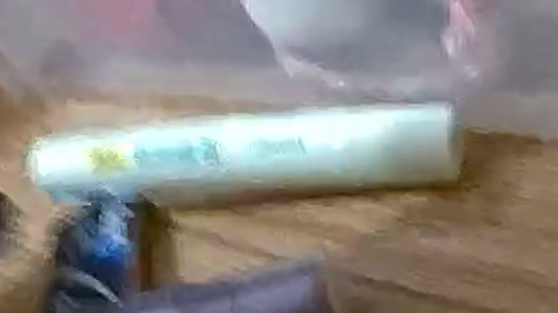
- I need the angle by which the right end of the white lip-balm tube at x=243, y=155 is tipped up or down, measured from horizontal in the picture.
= up by 3°
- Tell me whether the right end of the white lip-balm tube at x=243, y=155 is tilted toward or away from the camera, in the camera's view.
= toward
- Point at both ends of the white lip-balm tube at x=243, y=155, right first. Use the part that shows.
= x=461, y=147 and x=28, y=171
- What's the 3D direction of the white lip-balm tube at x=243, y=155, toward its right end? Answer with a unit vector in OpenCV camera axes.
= [0.92, -0.03, -0.38]
